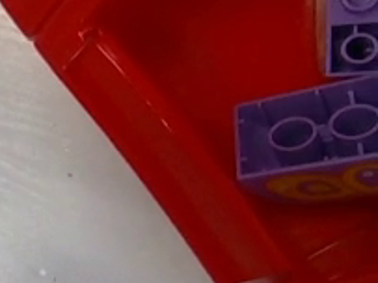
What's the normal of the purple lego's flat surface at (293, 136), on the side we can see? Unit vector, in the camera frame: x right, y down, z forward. (-0.23, -0.51, -0.83)
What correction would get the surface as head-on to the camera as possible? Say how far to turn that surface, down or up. Turn it 31° down.
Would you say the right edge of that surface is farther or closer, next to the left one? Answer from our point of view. Closer.
